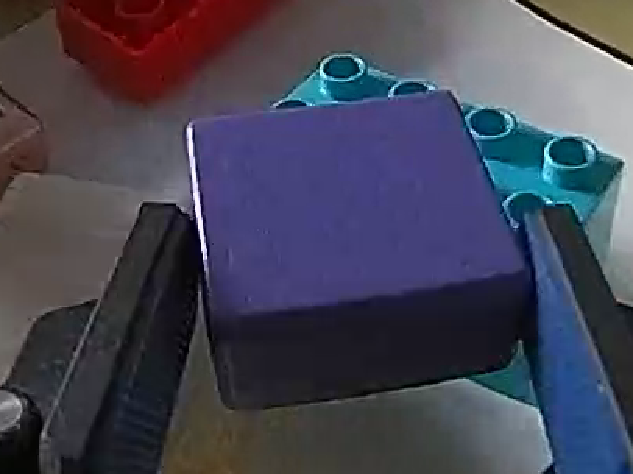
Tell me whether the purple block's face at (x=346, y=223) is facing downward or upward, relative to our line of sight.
Up.
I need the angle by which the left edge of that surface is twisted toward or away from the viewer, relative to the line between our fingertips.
2° away.
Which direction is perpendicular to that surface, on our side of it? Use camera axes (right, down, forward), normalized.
(-0.05, -0.64, -0.77)
